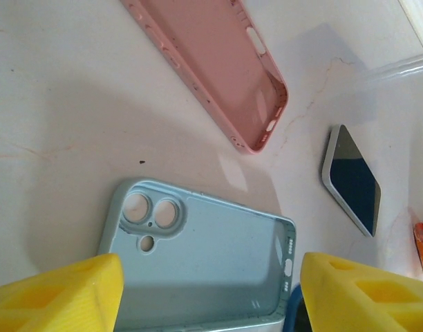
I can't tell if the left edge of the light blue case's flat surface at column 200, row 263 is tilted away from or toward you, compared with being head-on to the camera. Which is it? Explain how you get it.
Normal (right, down, forward): x=0.67, y=-0.06, z=-0.74
Result: toward me
